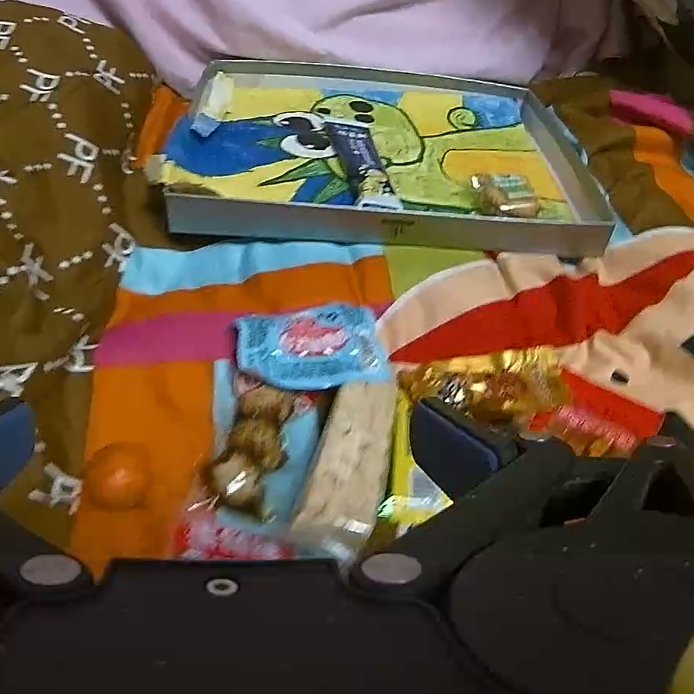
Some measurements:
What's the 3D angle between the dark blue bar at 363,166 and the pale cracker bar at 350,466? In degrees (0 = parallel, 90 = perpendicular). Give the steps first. Ends: upper 338,113; lower 386,219
Axis, lower to upper (right, down, forward): [-0.17, -0.72, 0.68]
Other ends: upper 370,377; lower 327,554
Other axis, lower to upper: [0.15, -0.57, 0.81]
Result: 22 deg
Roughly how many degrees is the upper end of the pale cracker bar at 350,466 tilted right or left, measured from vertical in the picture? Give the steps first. Ends: upper 370,377; lower 327,554
Result: 14 deg right
